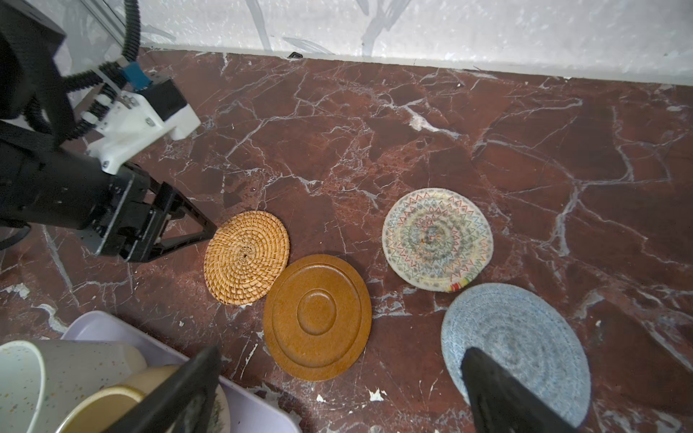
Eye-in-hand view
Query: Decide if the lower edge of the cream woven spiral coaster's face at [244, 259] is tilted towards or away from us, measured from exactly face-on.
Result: towards
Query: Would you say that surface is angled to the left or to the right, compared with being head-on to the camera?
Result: left
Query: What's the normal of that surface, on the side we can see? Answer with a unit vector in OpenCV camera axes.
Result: x=-0.16, y=-0.41, z=-0.90
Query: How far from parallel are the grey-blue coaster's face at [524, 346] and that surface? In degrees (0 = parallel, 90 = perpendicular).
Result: 1°
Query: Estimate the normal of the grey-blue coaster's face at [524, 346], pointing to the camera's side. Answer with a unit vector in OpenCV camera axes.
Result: x=-0.17, y=-0.43, z=-0.89
